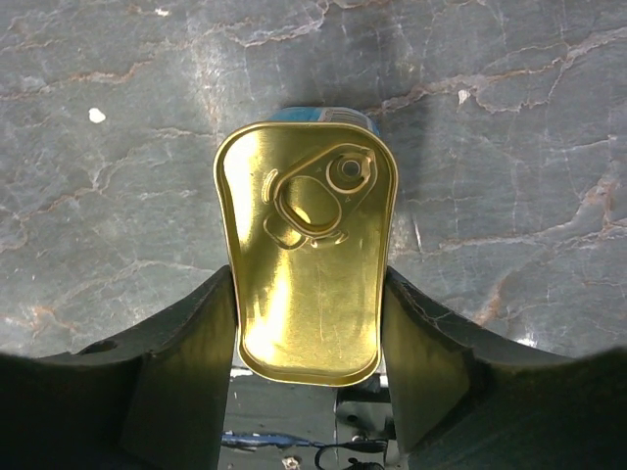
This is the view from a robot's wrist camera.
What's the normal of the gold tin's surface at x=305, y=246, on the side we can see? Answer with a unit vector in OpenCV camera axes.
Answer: (-0.07, 0.39, -0.92)
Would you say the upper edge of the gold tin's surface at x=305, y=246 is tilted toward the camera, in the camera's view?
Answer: Yes.
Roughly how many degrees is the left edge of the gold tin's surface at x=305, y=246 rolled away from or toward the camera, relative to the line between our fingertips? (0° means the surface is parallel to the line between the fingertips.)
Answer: Away by 4 degrees.
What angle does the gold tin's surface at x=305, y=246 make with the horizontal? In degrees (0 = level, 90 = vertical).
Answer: 4 degrees.
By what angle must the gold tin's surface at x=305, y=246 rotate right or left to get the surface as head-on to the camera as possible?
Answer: Turn it right by 6 degrees.
